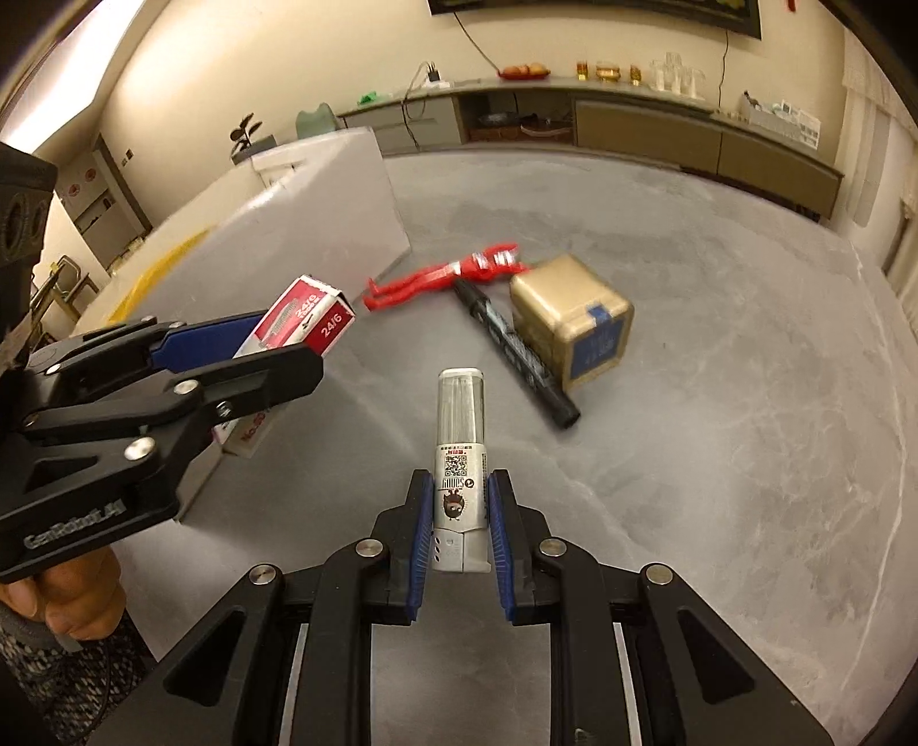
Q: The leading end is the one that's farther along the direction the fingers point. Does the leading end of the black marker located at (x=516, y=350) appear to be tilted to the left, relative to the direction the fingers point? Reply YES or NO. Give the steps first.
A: Ends: upper (x=457, y=278); lower (x=572, y=425)
Axis, lower to upper (right, down, forward): x=-0.41, y=-0.68, z=0.60
Fingers: x=0.00, y=-0.21, z=0.98
Result: YES
